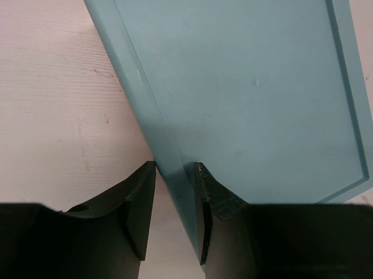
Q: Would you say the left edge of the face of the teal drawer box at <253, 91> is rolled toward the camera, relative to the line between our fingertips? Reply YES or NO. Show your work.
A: Normal (right, down, forward): [0.23, 0.16, -0.96]
Line between the fingertips: [1.00, 0.00, 0.01]
Result: YES
